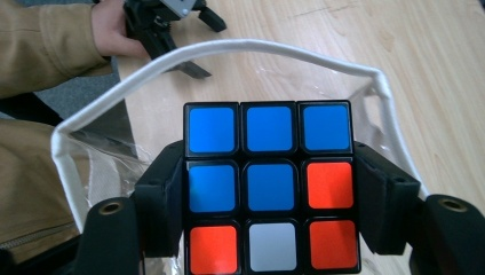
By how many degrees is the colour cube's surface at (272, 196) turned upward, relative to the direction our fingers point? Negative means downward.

25

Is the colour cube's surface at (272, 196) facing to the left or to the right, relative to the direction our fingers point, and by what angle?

0 deg.

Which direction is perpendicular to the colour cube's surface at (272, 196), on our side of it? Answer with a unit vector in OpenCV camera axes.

[0.01, -0.13, -0.99]

